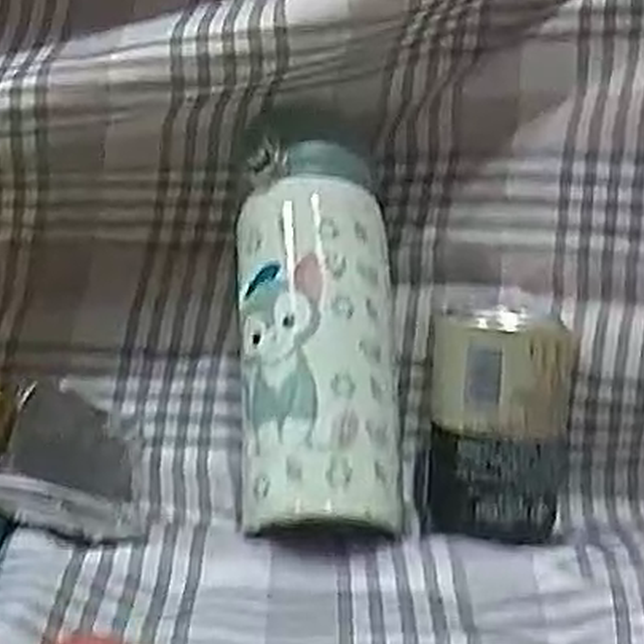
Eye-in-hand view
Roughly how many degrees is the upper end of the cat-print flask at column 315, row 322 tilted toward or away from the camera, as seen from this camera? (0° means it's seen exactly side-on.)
away from the camera by 28°
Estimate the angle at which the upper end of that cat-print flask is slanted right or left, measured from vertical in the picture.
left by 2°
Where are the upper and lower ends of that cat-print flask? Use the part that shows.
column 304, row 113 and column 321, row 532
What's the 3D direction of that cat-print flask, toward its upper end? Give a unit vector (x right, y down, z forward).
[-0.02, -0.89, 0.45]
